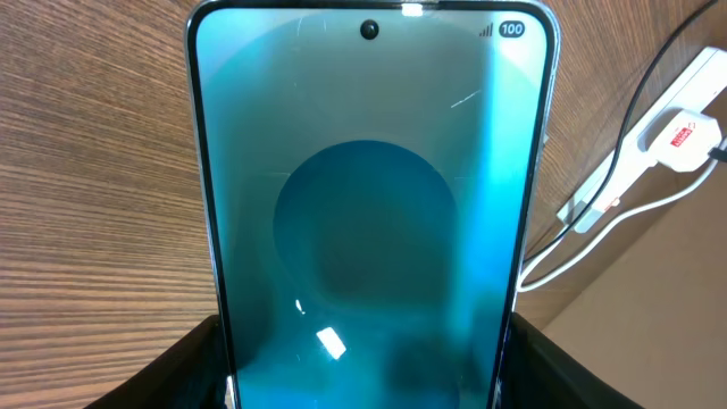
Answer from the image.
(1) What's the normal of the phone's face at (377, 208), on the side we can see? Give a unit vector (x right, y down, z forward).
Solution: [-0.04, 0.32, -0.95]
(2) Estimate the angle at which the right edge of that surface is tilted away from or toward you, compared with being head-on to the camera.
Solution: 0°
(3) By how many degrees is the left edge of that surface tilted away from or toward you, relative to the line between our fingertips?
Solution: 2° away
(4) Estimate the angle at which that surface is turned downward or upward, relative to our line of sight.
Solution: 19° down
